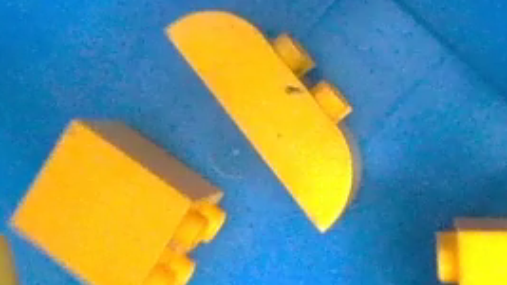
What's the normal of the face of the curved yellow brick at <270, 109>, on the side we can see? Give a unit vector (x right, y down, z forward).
x=-0.21, y=0.00, z=-0.98
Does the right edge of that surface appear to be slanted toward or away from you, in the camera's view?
toward
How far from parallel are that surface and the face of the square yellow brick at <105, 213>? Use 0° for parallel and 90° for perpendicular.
1 degree
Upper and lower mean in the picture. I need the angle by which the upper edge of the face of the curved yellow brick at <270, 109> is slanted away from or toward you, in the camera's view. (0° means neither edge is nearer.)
away by 3 degrees
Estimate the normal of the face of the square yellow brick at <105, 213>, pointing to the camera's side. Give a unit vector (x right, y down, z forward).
x=-0.21, y=0.01, z=-0.98
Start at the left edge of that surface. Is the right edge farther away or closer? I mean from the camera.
closer
